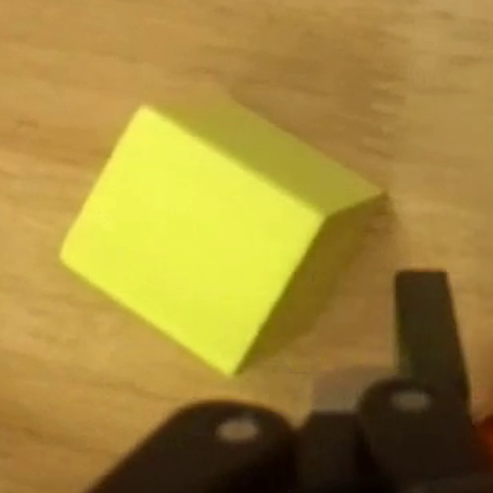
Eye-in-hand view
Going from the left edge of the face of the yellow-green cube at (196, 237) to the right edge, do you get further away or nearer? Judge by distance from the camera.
Nearer
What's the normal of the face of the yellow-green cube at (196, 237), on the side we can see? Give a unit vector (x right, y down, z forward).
(-0.35, 0.01, -0.94)
